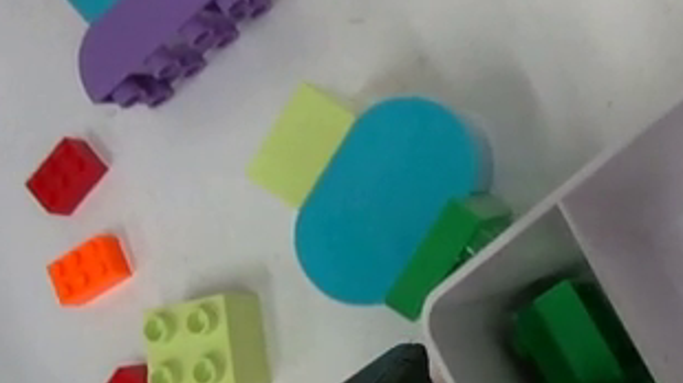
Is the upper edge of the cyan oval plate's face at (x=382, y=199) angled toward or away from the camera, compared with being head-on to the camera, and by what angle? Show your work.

Normal (right, down, forward): [-0.35, -0.03, -0.94]
Result: 2 deg away from the camera

